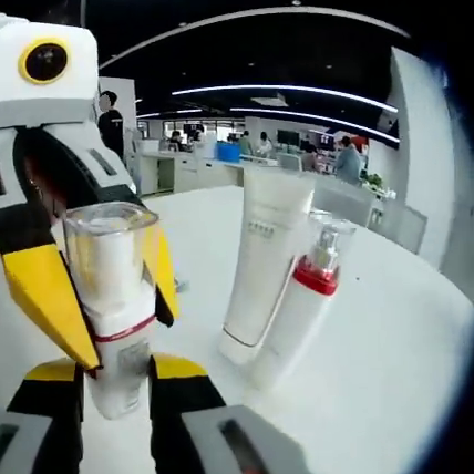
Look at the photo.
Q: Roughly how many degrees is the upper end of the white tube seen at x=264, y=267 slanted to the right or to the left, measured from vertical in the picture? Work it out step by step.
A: Ends: upper x=281, y=170; lower x=230, y=360
Result: 15° right
